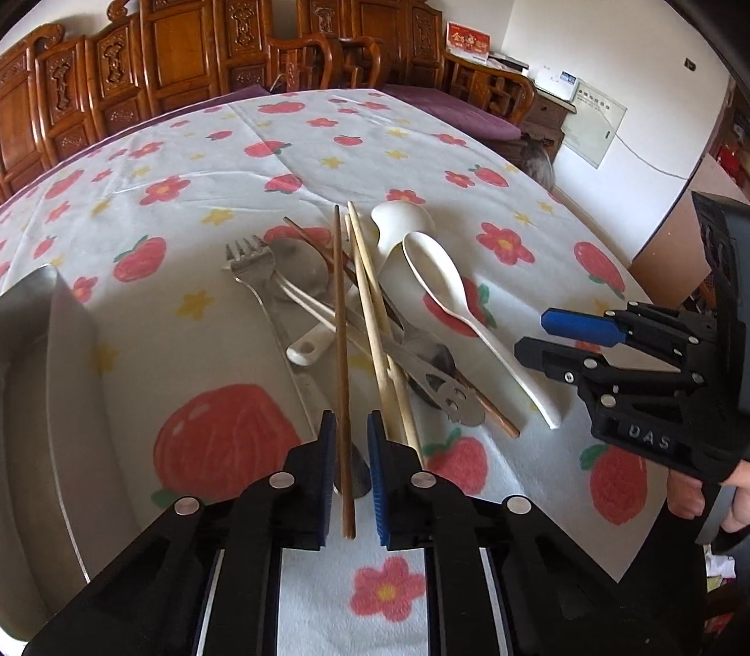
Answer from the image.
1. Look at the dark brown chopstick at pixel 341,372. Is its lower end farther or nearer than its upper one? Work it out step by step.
Ends: lower 348,538; upper 337,205
Axis, upper to lower (right, down, forward): (0.09, 0.82, -0.57)
Result: nearer
